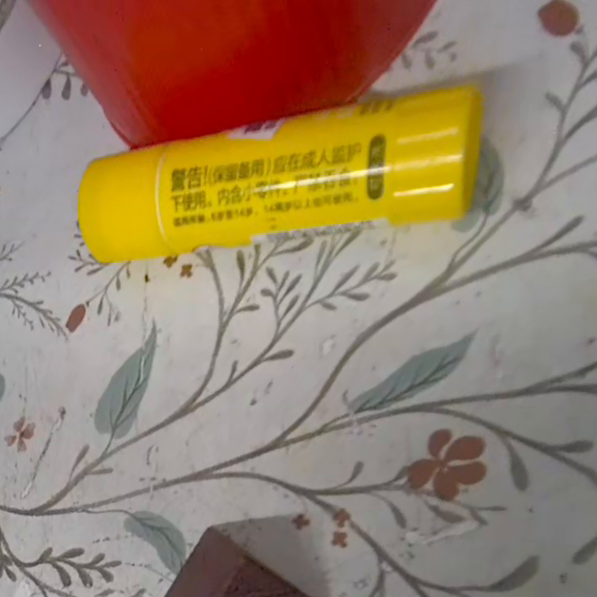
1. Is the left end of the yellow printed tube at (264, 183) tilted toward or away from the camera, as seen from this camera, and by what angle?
Away from the camera by 20 degrees.
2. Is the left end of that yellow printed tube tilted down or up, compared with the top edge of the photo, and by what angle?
Down by 10 degrees.
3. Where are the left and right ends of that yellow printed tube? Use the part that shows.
(78, 218) and (479, 143)
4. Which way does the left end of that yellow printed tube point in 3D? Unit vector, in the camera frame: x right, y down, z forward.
[-0.96, 0.03, 0.28]
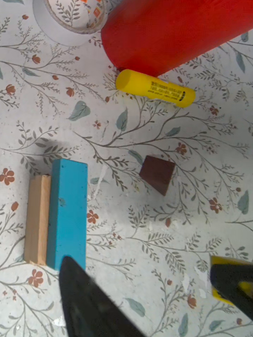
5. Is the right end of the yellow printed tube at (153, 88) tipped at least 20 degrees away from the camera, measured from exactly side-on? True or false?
True.
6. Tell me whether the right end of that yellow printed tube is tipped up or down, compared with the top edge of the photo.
Down.
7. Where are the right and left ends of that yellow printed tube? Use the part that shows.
(194, 100) and (117, 77)
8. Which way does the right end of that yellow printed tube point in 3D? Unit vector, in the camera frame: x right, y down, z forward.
[0.73, 0.16, 0.66]
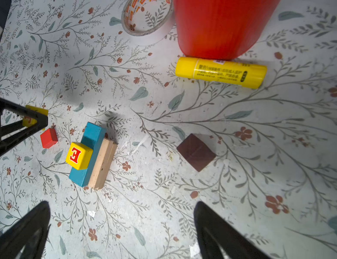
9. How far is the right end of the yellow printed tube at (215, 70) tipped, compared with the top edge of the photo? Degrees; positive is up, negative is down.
-8
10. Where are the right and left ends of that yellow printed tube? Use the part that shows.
(264, 77) and (176, 65)
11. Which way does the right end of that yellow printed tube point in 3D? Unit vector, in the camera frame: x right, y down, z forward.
[0.94, 0.31, -0.17]
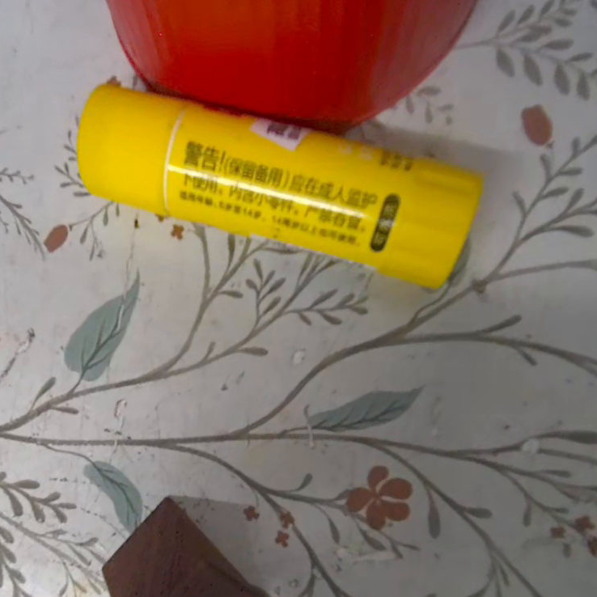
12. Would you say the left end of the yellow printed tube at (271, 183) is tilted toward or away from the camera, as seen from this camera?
Away from the camera.
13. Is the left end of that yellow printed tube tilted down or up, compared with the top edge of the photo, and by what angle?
Up by 15 degrees.
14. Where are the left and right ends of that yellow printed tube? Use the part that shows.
(78, 133) and (468, 235)
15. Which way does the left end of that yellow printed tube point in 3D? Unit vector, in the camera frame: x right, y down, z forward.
[-0.96, -0.28, 0.07]
